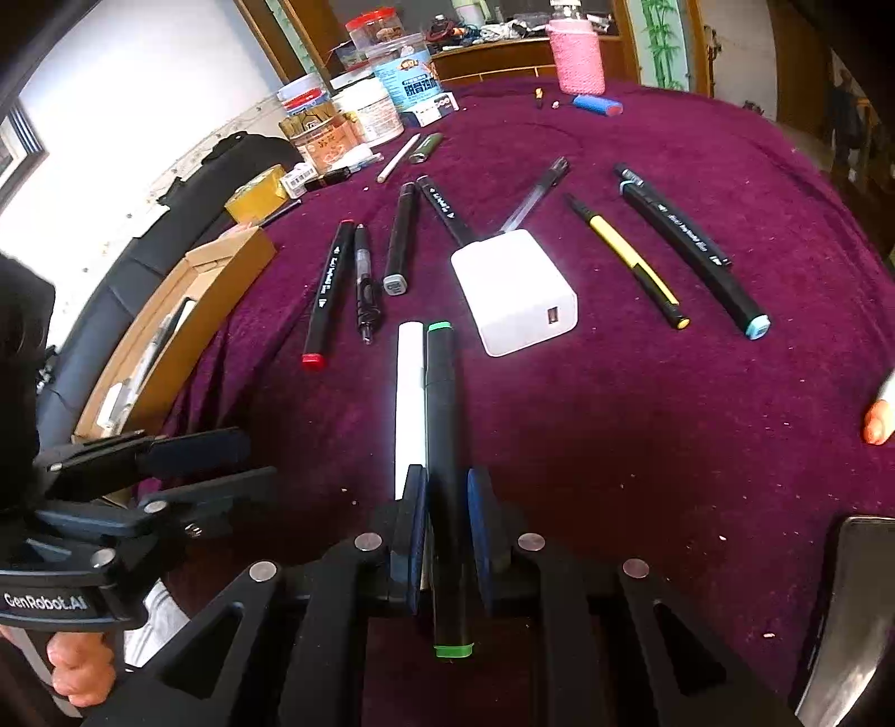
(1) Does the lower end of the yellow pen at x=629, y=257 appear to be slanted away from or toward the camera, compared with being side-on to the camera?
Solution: toward
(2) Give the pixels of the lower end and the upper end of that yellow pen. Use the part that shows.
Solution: x=685, y=327 and x=566, y=194
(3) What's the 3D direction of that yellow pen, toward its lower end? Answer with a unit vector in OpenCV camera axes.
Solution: [0.18, 0.76, -0.62]
